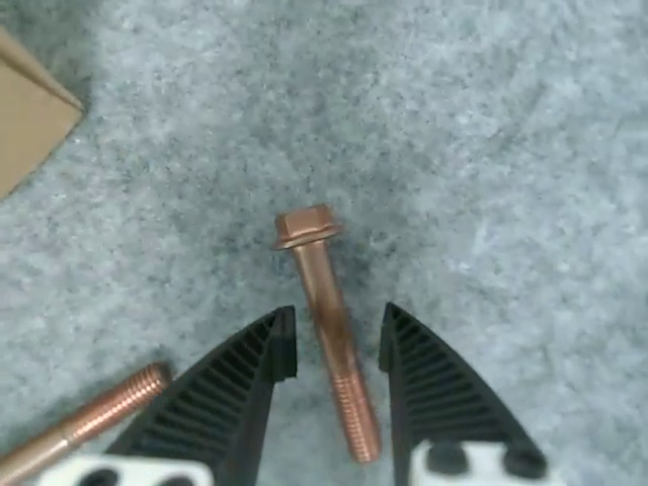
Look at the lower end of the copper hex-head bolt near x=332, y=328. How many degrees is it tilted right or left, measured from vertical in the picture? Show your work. Ends: lower x=368, y=461; upper x=299, y=209
Result: 15 deg right
